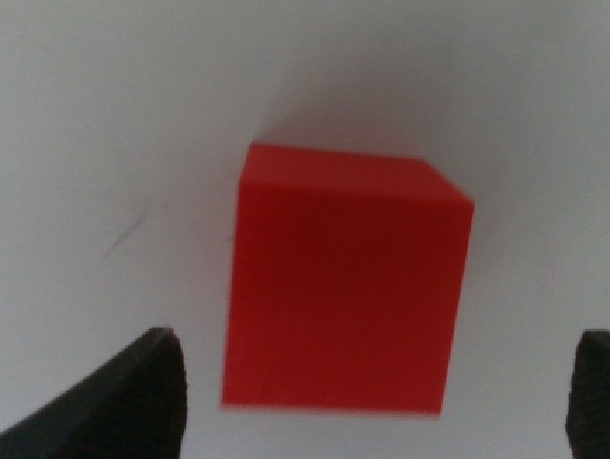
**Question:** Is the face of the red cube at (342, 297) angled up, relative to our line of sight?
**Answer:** no

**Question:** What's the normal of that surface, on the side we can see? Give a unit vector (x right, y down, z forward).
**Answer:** x=0.06, y=0.26, z=-0.96

